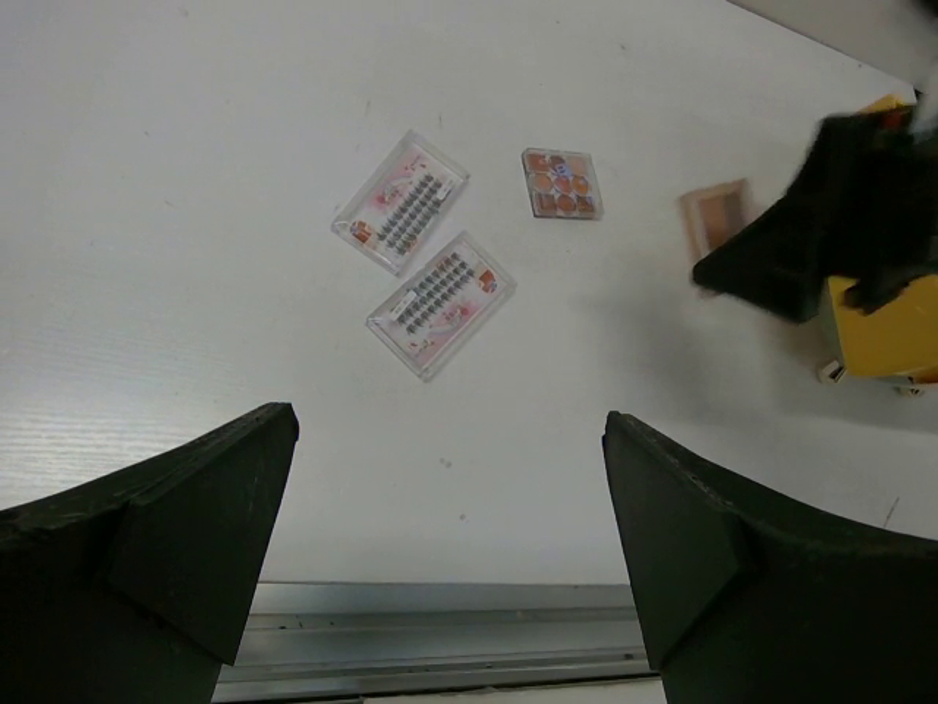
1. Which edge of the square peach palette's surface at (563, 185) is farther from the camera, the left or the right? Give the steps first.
Normal (right, down, forward): (0.37, -0.29, -0.89)
Result: Right.
